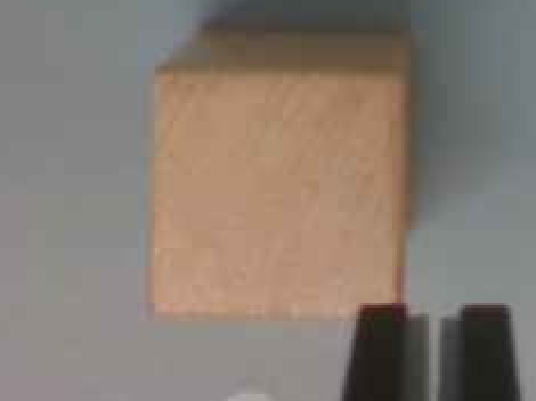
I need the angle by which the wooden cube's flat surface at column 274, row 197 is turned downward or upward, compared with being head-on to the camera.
down by 16 degrees

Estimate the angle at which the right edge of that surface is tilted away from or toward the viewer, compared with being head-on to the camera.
toward by 7 degrees

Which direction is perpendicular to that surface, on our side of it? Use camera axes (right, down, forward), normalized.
(-0.13, 0.27, -0.95)

